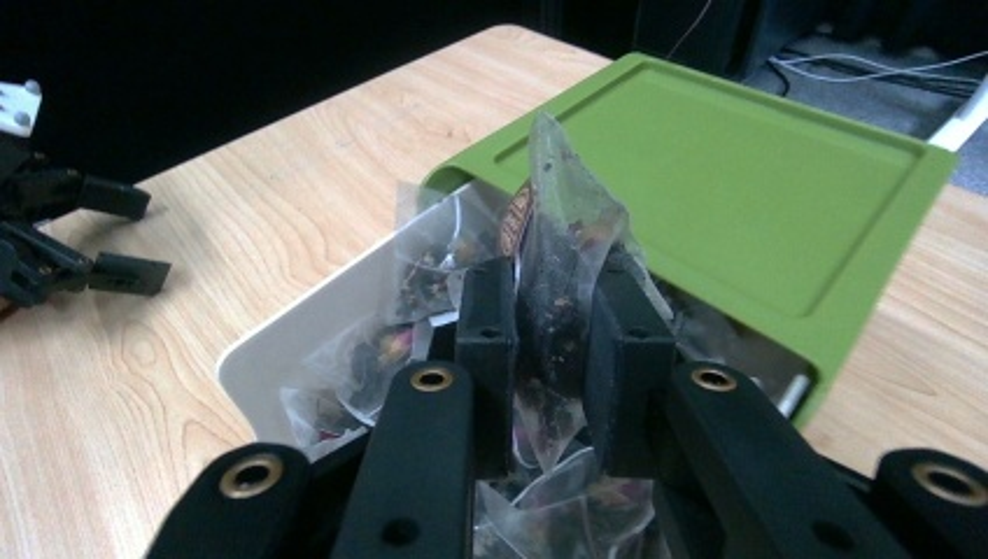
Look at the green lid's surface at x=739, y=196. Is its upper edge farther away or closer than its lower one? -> Farther away.
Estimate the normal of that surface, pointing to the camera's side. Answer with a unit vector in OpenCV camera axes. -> (-0.04, -0.69, -0.72)
